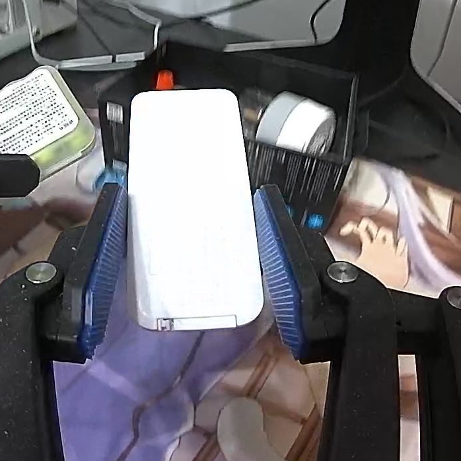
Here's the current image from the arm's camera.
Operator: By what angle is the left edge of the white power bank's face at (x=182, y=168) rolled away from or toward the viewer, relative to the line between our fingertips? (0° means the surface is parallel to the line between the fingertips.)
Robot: 2° away
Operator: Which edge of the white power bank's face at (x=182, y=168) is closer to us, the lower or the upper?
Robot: lower
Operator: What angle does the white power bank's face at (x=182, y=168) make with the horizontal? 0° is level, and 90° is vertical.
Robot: 19°
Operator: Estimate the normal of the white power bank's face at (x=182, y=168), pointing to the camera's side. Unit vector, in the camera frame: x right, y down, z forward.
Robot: (0.05, -0.36, -0.93)
